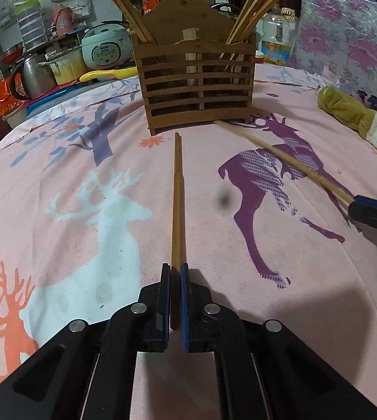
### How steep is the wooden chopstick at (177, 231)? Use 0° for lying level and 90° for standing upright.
1 degree

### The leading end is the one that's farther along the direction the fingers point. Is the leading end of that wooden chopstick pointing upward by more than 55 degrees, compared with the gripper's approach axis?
no

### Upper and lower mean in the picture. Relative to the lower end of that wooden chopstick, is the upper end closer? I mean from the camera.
no

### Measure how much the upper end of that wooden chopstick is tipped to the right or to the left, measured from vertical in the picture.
to the right by 1 degree

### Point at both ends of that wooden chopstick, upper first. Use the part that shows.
(179, 132) and (175, 330)

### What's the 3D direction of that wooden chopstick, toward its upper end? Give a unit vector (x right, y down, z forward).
(-0.02, -0.78, 0.62)

